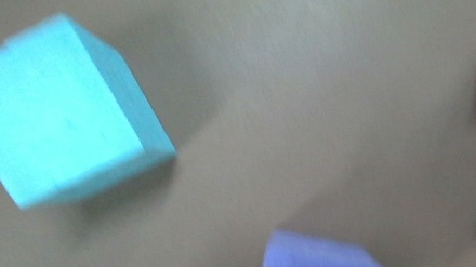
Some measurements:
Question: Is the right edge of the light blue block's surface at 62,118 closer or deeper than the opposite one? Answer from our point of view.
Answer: Closer

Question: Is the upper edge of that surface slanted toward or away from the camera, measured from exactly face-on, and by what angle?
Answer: 4 deg away from the camera

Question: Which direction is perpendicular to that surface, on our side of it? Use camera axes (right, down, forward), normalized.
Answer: x=-0.11, y=-0.07, z=-0.99

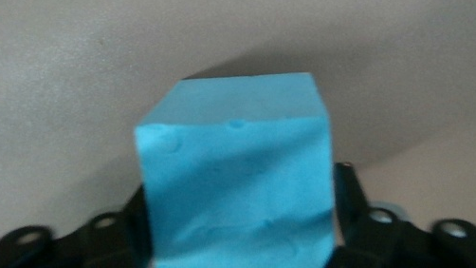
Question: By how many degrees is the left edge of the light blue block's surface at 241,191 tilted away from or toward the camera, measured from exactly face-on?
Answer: 5 deg away from the camera

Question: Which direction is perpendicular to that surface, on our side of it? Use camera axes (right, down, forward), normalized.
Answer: x=-0.09, y=0.40, z=-0.91

